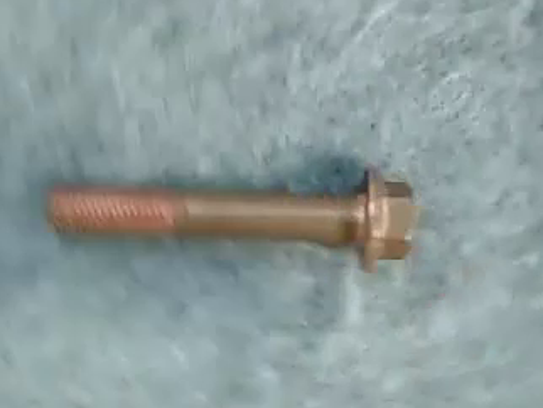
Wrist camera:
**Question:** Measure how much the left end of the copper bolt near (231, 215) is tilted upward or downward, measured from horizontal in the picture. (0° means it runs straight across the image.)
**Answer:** 3 degrees up.

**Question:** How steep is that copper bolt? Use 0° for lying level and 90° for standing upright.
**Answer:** 4 degrees.

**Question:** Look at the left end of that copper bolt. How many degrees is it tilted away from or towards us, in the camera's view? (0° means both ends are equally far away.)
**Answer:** 5 degrees away.

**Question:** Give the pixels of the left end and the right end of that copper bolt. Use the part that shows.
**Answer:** (47, 205) and (415, 225)

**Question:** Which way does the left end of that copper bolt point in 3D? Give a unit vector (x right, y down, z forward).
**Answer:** [-1.00, -0.06, 0.03]

